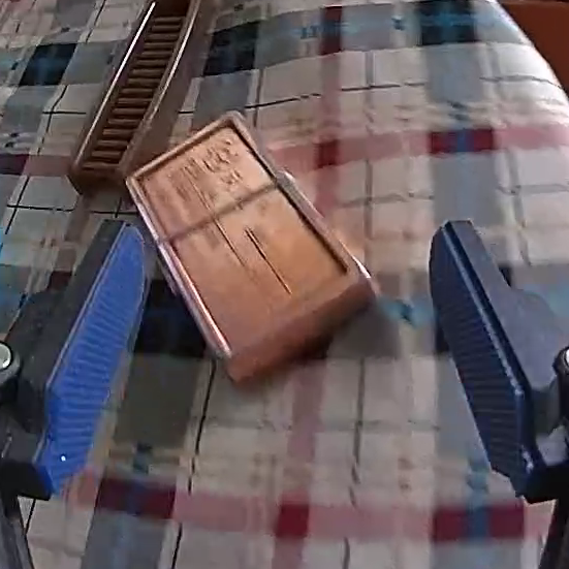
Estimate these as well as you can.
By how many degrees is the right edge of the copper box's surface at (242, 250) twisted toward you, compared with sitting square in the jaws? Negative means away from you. 14
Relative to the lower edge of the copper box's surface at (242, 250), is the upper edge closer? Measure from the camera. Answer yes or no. No
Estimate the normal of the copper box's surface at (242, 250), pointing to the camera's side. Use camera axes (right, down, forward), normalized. (-0.24, -0.44, -0.87)
